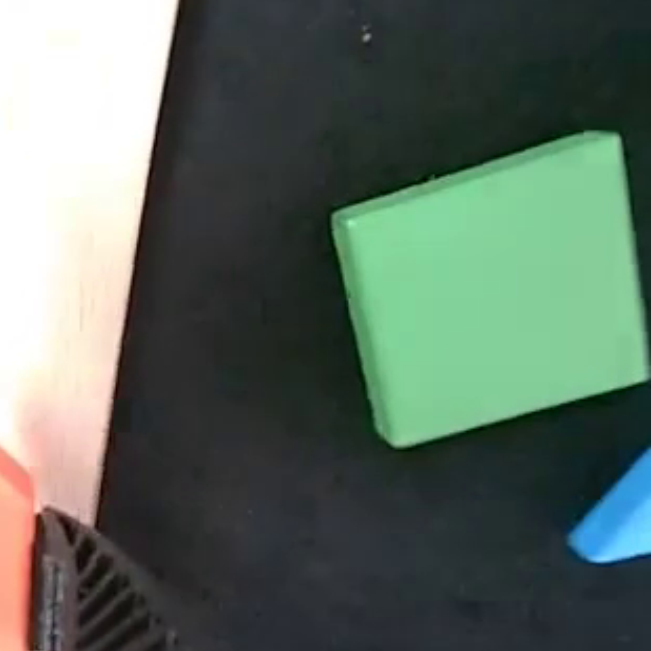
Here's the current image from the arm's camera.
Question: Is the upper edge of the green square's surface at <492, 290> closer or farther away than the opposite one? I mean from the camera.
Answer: Closer

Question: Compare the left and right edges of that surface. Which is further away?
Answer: Right

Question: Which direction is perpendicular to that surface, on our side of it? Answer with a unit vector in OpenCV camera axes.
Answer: [0.24, 0.30, -0.92]

